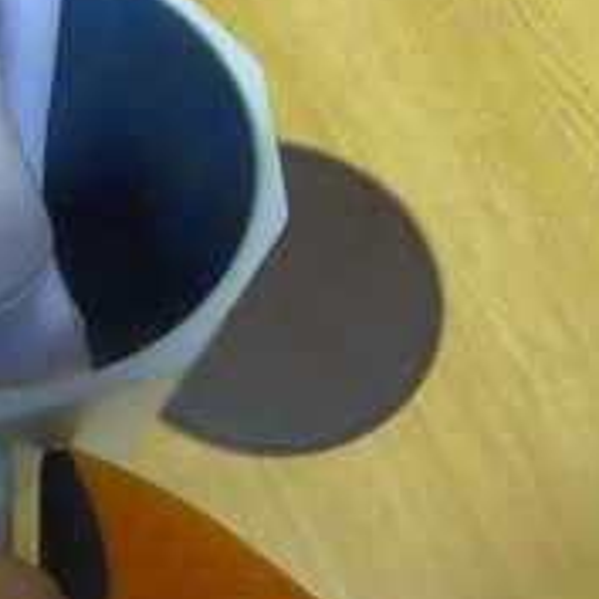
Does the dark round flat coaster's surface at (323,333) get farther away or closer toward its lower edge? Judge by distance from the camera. Closer
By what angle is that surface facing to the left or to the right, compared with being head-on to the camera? Right by 20°
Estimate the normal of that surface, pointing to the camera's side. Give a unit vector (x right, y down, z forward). [0.32, -0.27, -0.91]
